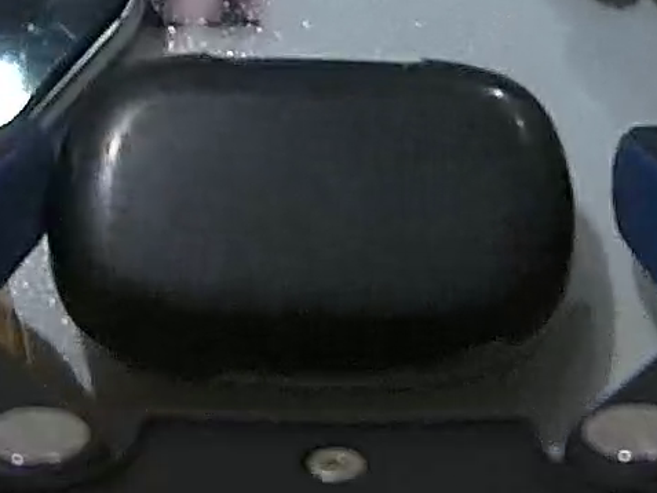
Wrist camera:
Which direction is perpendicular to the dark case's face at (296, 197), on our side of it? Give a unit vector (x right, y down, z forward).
(0.03, -0.25, -0.97)

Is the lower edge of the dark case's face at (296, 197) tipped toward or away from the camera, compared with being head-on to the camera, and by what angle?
toward by 17 deg

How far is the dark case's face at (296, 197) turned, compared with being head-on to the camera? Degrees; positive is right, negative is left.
0

